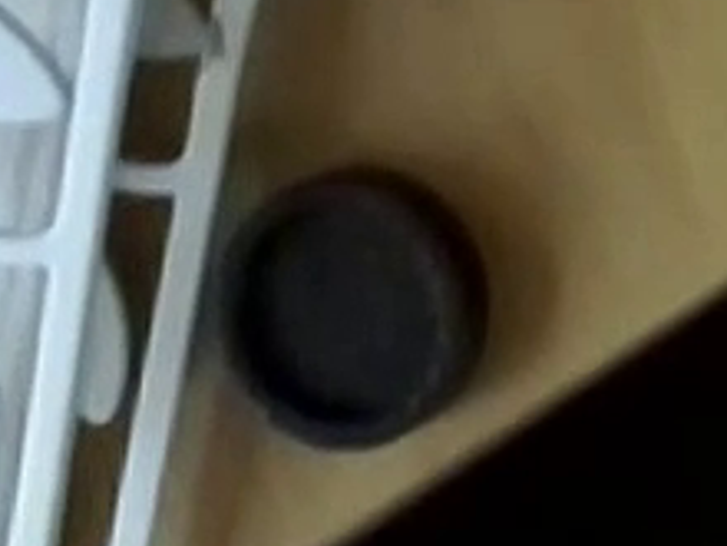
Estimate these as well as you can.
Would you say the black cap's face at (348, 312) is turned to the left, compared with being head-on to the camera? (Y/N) Y
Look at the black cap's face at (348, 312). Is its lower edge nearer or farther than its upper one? farther
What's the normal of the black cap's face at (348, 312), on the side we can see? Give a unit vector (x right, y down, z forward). x=-0.45, y=0.22, z=-0.87
